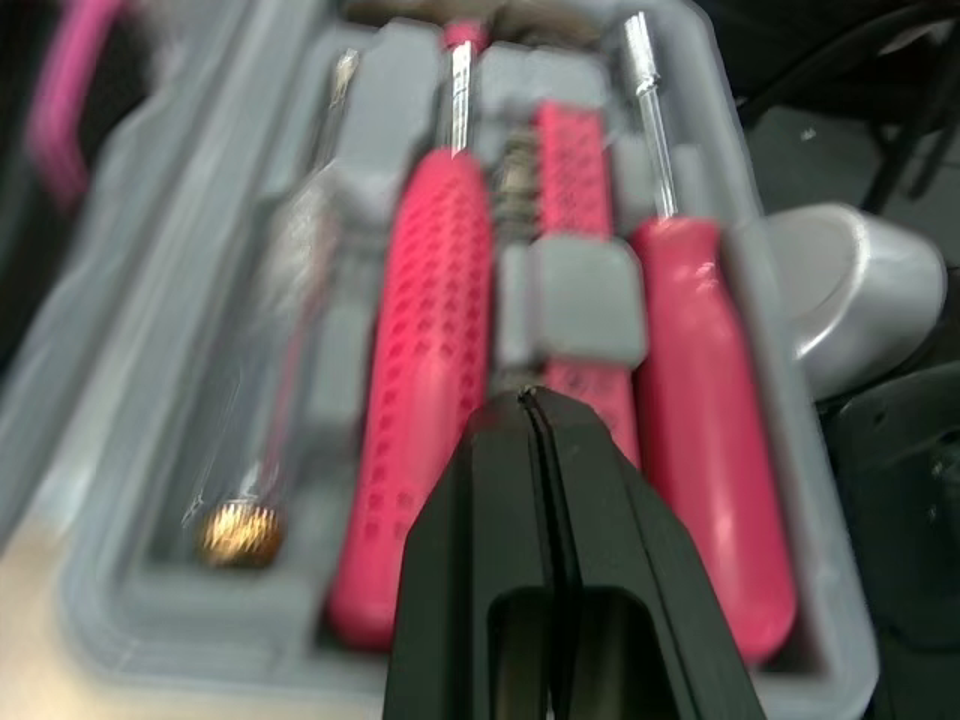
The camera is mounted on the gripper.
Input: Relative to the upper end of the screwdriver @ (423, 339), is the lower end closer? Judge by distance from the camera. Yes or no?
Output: Yes.
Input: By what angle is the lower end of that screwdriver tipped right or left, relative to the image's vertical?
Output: Left by 10°.
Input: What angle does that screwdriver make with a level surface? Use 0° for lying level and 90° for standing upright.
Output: 4°.
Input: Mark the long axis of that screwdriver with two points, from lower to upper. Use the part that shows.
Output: (369, 649) and (479, 25)
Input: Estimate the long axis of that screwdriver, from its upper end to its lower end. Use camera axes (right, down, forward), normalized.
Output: [-0.09, 0.82, -0.56]
